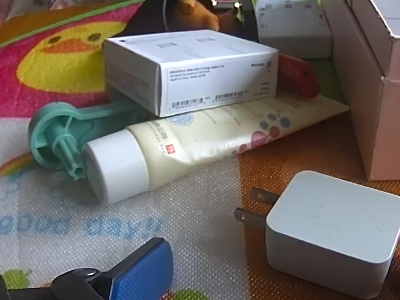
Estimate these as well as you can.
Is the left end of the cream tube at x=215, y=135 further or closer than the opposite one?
closer
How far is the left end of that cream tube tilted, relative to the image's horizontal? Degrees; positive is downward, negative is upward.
17
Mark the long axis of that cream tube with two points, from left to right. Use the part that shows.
x=87, y=176 and x=344, y=96
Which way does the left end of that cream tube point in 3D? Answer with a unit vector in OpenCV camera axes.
(-0.87, 0.28, -0.40)
